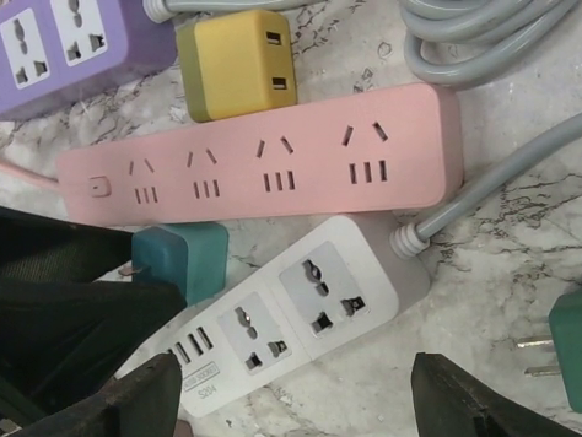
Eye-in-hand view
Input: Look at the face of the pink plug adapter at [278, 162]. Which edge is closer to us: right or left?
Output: right
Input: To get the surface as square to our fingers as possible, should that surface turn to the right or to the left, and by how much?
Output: turn it right by 35 degrees
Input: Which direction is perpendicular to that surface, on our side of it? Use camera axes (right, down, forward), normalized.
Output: (-0.56, 0.18, -0.81)
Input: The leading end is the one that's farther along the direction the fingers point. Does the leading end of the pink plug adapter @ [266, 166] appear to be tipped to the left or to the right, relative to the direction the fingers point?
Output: left
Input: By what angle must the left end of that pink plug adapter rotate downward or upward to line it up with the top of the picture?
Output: turn it up by 8 degrees
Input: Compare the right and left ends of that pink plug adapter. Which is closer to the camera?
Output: right
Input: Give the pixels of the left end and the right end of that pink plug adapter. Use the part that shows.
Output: [61, 195] and [461, 139]
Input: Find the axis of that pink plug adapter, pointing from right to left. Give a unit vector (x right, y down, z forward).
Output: (-0.81, 0.06, 0.58)
